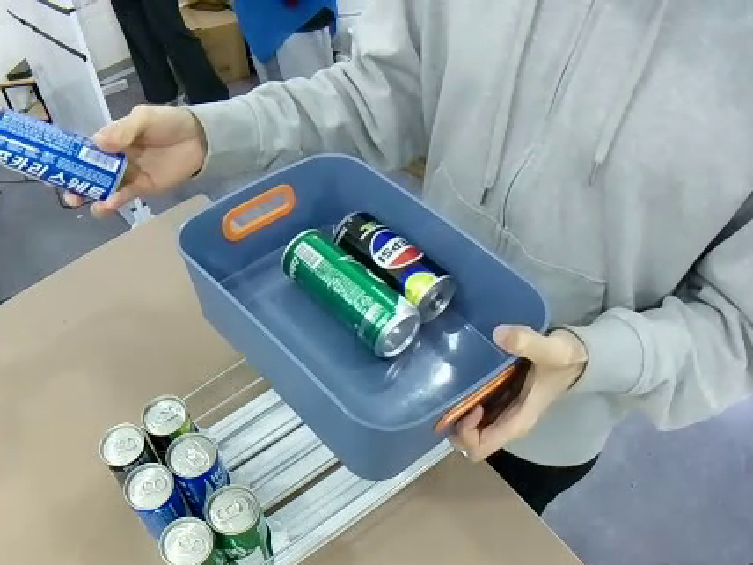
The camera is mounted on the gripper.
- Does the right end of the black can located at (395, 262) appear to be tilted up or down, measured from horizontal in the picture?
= Down
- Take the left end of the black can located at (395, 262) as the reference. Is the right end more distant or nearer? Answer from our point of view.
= Nearer
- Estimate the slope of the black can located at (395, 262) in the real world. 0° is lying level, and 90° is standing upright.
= 3°
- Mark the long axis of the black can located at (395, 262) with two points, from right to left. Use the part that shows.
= (449, 304) and (341, 221)
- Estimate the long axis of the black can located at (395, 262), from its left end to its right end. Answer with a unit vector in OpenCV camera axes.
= x=0.70, y=0.56, z=-0.45
